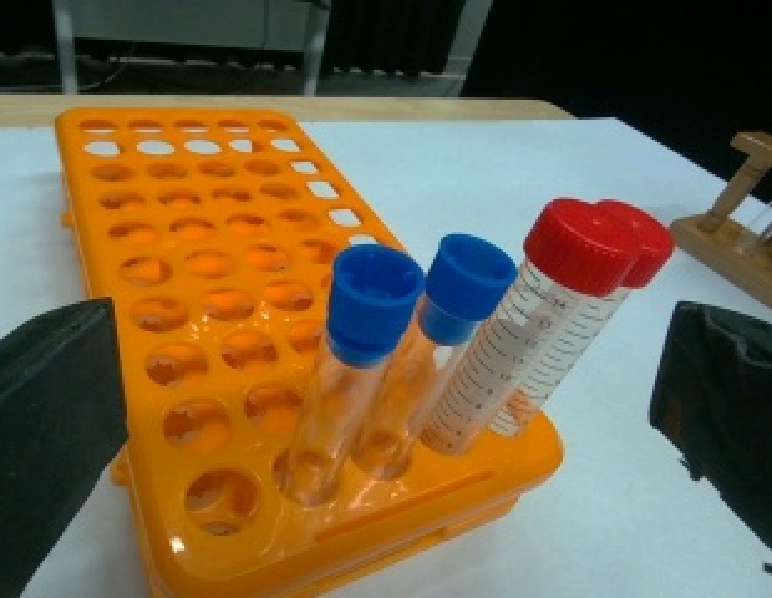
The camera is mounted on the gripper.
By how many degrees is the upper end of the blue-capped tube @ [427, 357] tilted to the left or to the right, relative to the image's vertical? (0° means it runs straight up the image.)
To the right by 28 degrees.
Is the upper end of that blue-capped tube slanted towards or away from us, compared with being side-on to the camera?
Towards us.
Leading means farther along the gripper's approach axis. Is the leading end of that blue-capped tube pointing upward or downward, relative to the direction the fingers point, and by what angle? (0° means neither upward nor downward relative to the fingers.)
Downward by 67 degrees.
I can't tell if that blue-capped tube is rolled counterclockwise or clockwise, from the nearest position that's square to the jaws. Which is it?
Clockwise.
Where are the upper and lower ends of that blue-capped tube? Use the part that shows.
[487, 242] and [366, 472]
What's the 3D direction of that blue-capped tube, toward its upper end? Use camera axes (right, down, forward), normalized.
x=0.30, y=-0.73, z=-0.61
